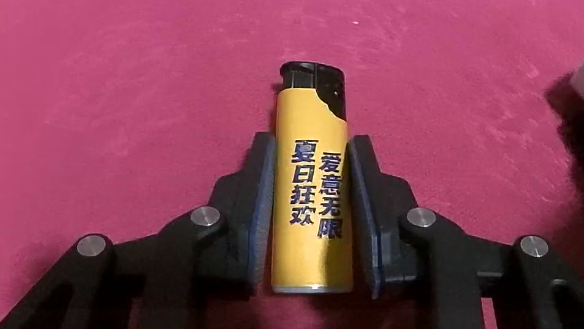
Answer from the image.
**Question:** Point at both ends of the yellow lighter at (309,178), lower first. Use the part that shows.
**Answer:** (308,293) and (310,62)

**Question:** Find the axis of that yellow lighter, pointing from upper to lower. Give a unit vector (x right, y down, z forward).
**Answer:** [-0.03, 0.94, -0.33]

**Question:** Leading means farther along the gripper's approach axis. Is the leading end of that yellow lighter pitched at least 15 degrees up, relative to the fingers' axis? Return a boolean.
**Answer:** true

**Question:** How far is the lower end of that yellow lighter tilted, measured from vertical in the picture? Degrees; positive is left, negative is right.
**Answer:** 0

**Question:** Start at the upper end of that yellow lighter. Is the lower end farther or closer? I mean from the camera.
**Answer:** closer

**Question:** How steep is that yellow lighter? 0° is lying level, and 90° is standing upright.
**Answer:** 4 degrees

